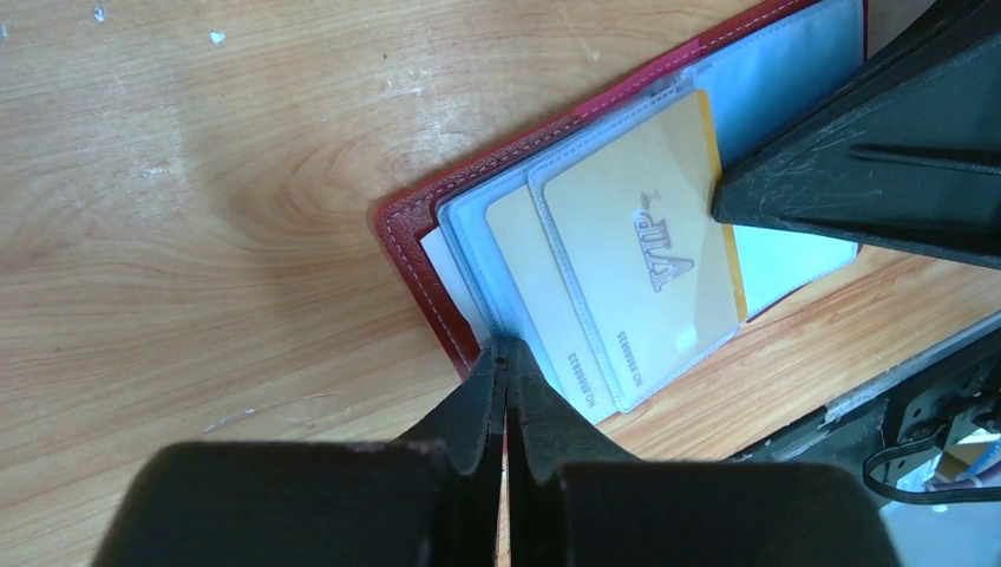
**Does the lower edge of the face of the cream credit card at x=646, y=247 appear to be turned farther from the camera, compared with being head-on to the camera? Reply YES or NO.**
YES

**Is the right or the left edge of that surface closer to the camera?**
left

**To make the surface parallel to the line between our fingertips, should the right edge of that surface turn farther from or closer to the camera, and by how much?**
turn it 23° closer to the camera

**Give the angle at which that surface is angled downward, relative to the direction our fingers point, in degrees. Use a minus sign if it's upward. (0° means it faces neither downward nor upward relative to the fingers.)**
-32

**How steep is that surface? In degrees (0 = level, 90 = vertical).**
5°

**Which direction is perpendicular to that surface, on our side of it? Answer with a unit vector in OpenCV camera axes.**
[0.37, 0.30, -0.88]

